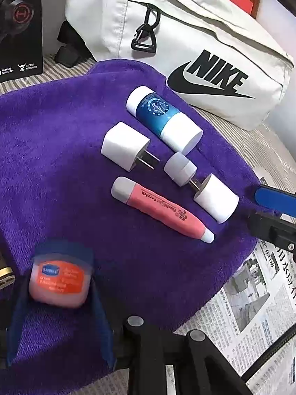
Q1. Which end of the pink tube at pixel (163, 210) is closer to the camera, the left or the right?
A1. Left

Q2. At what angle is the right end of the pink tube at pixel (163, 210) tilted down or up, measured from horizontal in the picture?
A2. 30° down

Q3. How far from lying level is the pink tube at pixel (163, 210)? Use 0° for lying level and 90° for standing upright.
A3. 1°

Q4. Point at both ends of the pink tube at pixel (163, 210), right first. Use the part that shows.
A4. (212, 240) and (113, 183)

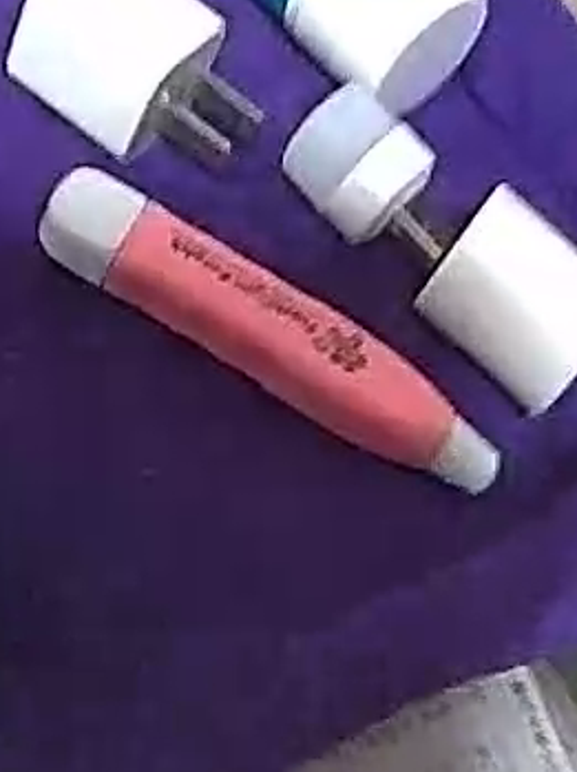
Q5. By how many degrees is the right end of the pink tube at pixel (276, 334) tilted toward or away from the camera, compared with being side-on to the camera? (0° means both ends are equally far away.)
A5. 6° away

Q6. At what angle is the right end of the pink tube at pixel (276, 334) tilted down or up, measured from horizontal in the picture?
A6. 32° down

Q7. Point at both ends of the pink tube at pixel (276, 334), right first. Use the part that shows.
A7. (494, 477) and (50, 200)

